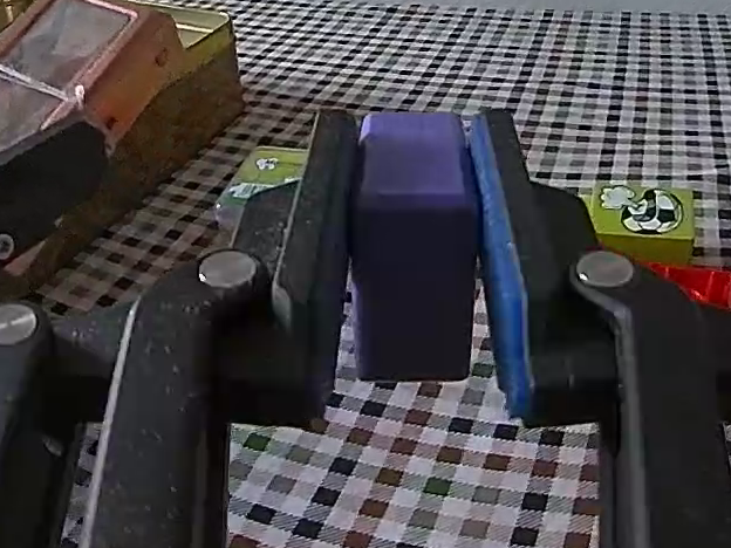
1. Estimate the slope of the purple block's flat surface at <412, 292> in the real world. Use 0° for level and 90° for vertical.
88 degrees
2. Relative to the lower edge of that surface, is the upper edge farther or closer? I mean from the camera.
Closer
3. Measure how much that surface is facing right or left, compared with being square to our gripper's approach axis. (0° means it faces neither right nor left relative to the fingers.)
1 degree right
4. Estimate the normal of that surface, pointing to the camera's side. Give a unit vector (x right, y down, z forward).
[-0.03, 0.64, -0.77]
